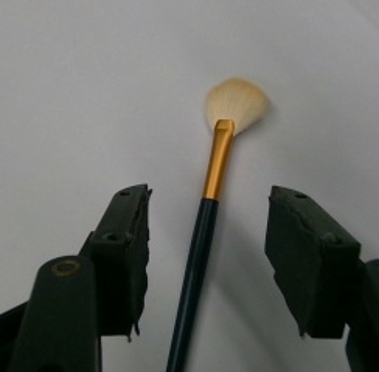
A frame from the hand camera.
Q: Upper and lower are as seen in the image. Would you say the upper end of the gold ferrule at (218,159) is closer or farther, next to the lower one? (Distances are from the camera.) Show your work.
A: Ends: upper (226,119); lower (210,198)
Axis, lower to upper (right, down, forward): x=0.22, y=-0.95, z=0.24
Result: Farther
